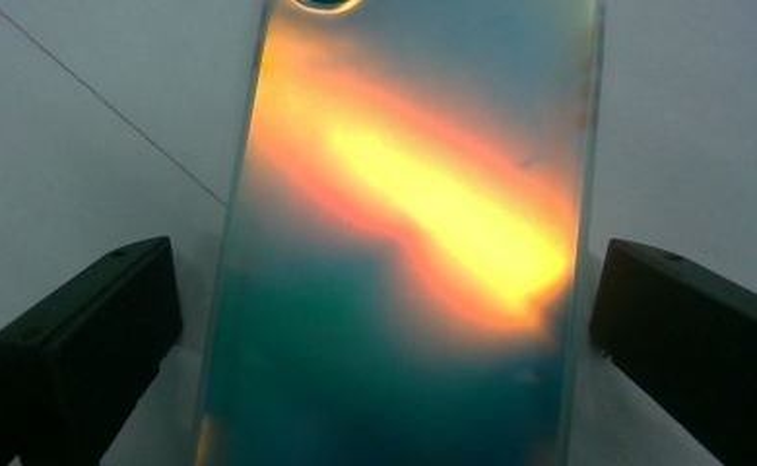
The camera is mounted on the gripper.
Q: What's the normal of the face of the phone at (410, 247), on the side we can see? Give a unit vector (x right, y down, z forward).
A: (0.08, -0.10, -0.99)
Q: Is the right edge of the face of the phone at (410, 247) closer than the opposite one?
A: no
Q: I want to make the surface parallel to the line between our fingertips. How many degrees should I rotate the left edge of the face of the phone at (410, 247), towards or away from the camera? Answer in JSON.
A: {"turn": "towards", "degrees": 1}
